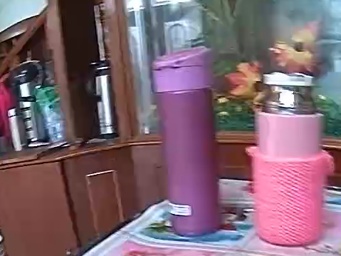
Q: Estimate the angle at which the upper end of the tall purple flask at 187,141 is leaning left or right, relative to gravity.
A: 1 degree left
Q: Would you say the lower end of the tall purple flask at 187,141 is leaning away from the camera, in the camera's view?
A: yes
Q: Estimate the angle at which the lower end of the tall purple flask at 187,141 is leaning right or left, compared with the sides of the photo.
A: 5 degrees right
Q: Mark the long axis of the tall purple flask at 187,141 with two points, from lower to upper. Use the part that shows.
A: 196,235 and 178,49
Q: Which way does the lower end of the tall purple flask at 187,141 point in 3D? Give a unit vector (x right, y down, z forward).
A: [0.11, 0.99, 0.10]
